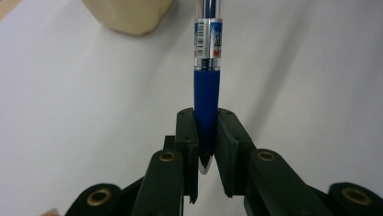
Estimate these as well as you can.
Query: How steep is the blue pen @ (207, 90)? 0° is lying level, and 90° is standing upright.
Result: 45°
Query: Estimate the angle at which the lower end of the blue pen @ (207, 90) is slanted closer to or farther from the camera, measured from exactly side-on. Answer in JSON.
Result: {"direction": "farther", "degrees": 20}
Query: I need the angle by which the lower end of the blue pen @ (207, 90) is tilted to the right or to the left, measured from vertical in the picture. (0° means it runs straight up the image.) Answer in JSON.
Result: {"direction": "left", "degrees": 1}
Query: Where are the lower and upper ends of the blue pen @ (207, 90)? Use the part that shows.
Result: (206, 173) and (208, 0)
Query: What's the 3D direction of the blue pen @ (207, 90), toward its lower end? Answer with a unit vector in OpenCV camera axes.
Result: (0.02, 0.93, 0.37)
